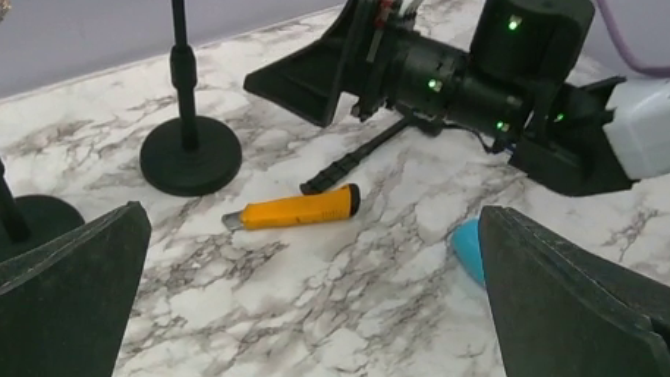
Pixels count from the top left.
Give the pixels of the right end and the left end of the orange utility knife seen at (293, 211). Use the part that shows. (361, 202) and (223, 221)
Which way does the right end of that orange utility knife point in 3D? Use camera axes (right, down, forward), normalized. x=0.98, y=-0.13, z=0.13
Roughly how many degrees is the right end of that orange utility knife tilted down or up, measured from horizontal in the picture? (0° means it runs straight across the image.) 8 degrees up
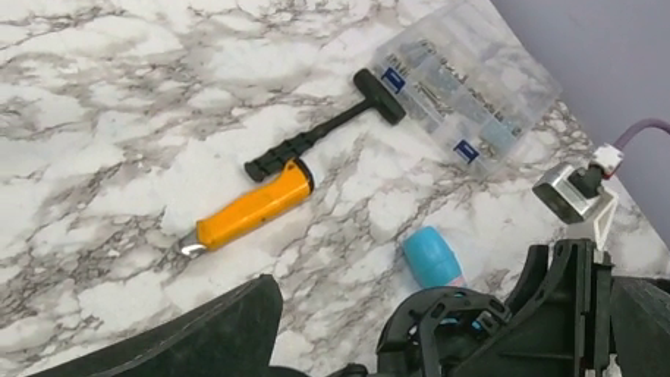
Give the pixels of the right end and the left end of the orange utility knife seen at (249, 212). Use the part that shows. (312, 175) and (181, 252)
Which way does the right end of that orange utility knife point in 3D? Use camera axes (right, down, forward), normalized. x=0.74, y=-0.47, z=0.47
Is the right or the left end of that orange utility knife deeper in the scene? the right end
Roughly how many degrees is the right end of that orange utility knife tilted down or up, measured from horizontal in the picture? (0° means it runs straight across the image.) 30 degrees up
